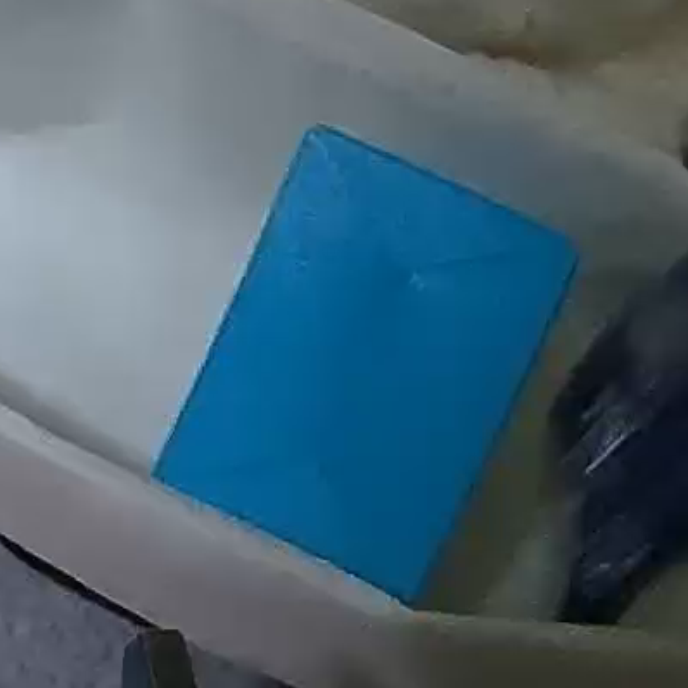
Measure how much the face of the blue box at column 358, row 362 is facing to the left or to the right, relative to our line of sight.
Left by 8°.
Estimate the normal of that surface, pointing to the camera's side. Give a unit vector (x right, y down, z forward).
(-0.15, -0.05, -0.99)
